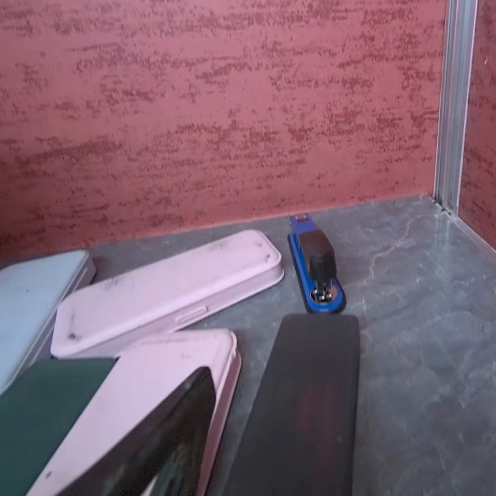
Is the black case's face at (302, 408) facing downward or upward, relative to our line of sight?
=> upward
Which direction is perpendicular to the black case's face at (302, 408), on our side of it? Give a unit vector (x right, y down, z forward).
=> (-0.17, -0.85, -0.51)
